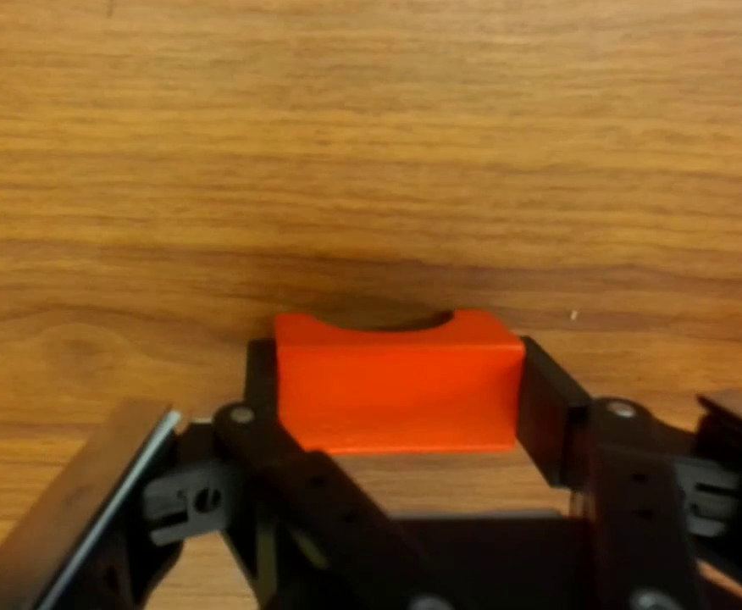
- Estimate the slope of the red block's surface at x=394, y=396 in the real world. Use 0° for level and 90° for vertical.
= 3 degrees
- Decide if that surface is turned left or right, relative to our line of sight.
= right
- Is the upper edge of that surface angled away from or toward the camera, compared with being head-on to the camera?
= toward
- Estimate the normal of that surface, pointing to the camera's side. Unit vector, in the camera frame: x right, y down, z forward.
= x=0.15, y=0.23, z=-0.96
